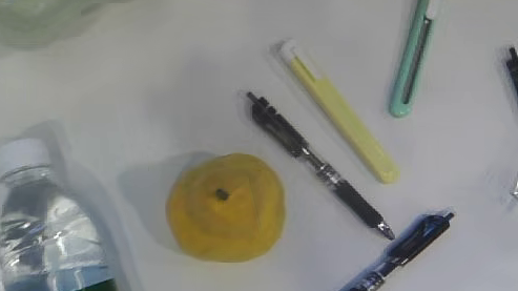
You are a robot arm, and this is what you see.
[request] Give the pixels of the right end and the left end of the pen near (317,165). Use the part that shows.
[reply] (393,238) and (245,96)
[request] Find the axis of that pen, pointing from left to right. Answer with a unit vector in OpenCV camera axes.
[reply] x=0.72, y=0.69, z=0.04
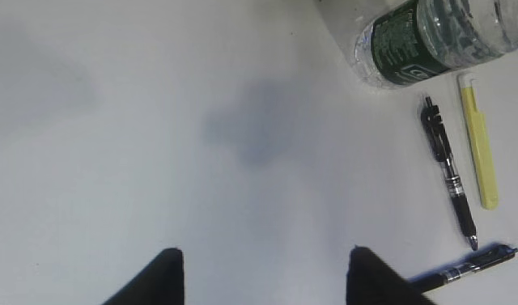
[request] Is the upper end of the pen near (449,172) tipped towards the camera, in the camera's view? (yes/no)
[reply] Yes
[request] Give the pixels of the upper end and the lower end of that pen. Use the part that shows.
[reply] (424,98) and (476,250)
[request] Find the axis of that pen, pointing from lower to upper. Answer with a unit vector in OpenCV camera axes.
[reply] x=-0.37, y=-0.92, z=-0.08
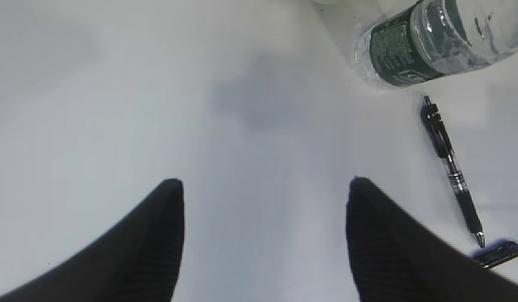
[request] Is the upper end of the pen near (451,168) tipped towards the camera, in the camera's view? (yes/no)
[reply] Yes
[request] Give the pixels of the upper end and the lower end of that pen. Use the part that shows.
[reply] (423,97) and (482,247)
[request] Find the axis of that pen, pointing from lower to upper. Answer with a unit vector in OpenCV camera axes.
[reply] x=-0.36, y=-0.92, z=-0.12
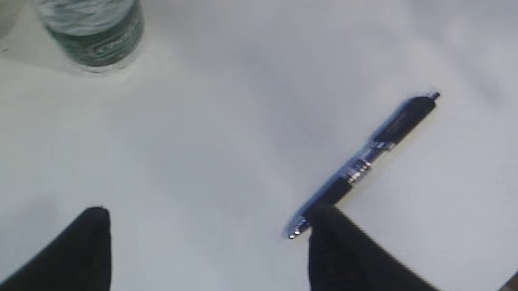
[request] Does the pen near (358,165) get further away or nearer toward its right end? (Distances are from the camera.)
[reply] Further away
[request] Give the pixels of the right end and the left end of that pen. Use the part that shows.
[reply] (437,91) and (285,234)
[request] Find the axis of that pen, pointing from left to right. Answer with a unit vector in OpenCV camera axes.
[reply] x=0.73, y=-0.67, z=0.17
